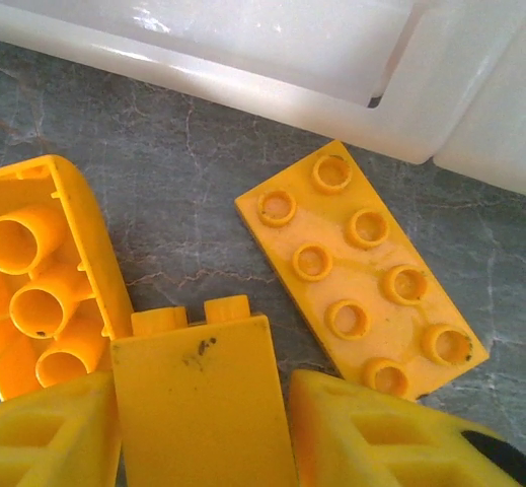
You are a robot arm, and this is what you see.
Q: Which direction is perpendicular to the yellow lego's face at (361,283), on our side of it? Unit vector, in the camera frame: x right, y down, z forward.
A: x=0.03, y=-0.13, z=-0.99
